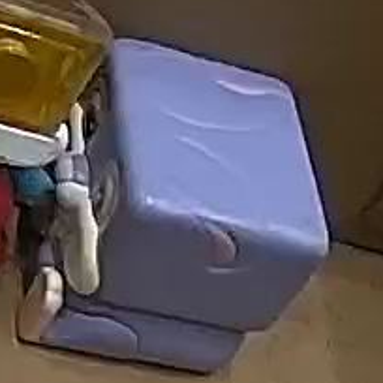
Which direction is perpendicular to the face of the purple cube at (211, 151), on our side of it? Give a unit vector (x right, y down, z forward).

x=0.42, y=-0.57, z=-0.71

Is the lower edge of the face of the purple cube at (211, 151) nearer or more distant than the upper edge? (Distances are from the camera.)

Nearer

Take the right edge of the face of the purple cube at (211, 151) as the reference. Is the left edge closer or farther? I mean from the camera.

Closer

